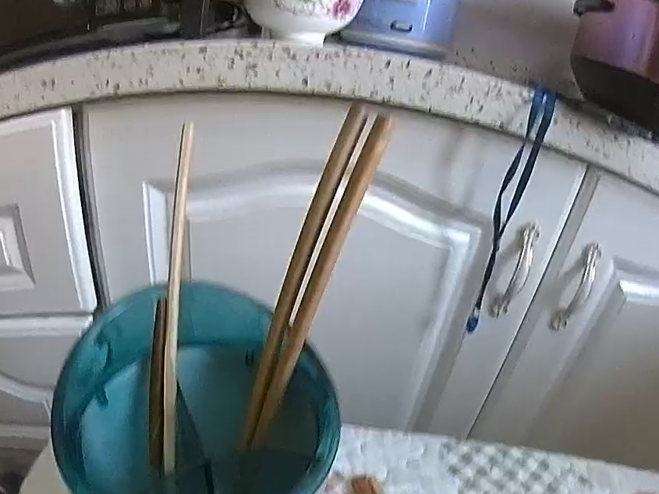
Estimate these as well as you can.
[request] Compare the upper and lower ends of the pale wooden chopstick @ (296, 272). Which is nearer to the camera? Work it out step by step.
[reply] Ends: lower (242, 447); upper (360, 104)
Axis, upper to lower (right, down, forward): x=-0.33, y=0.94, z=0.12
Result: Upper
